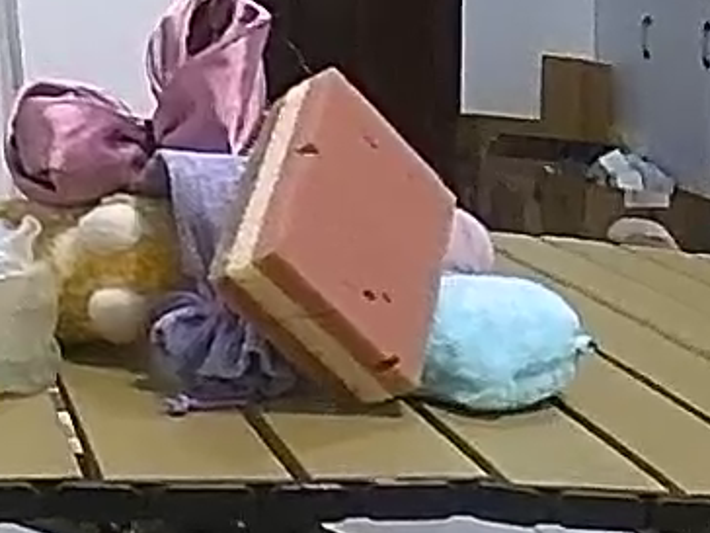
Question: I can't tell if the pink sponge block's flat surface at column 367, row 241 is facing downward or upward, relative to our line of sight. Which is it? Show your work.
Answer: Normal (right, down, forward): (0.73, -0.37, -0.57)
Result: Up

